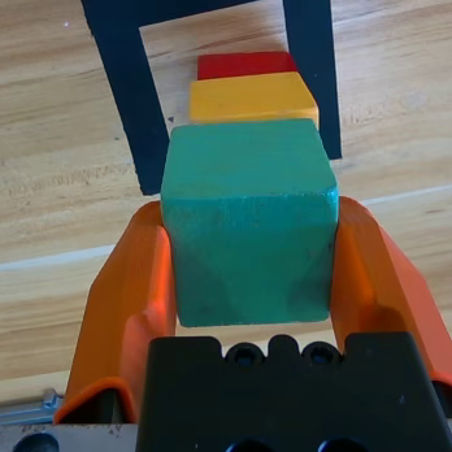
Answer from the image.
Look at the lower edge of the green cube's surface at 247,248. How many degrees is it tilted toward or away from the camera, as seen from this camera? away by 37°
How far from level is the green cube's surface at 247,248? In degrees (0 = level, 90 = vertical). 2°
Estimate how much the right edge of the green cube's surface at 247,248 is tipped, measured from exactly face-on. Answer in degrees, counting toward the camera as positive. -2
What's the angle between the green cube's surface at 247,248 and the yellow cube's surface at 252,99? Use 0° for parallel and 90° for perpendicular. 88°
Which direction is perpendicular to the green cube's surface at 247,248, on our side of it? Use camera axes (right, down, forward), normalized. (0.00, 0.57, -0.82)
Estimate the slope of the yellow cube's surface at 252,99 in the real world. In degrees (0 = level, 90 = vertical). 89°
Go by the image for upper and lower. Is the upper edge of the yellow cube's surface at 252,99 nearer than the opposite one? no
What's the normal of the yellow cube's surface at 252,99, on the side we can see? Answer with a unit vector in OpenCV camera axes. (-0.08, -0.80, -0.60)
